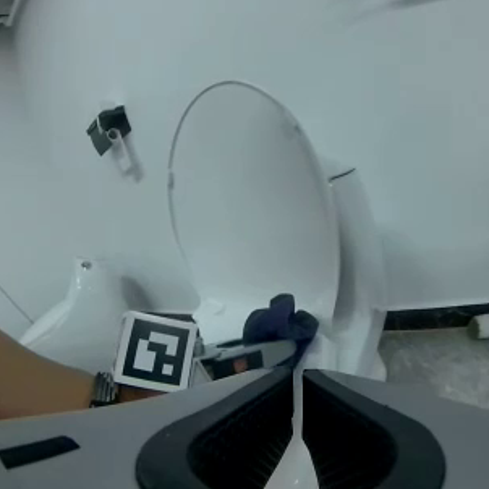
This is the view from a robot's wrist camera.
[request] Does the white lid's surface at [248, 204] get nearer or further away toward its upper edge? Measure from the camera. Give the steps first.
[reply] Normal (right, down, forward): (-0.60, 0.25, -0.76)
Result: Nearer
